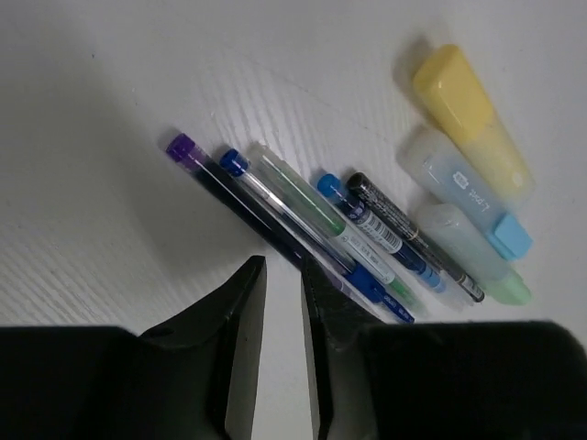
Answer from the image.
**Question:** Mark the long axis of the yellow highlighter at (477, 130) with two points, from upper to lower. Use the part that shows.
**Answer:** (429, 56) and (525, 205)

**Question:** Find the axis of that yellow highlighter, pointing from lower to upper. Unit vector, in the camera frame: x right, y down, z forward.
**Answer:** x=-0.69, y=-0.45, z=-0.56

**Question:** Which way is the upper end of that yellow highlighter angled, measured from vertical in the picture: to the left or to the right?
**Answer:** left

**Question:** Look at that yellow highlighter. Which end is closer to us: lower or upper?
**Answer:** upper

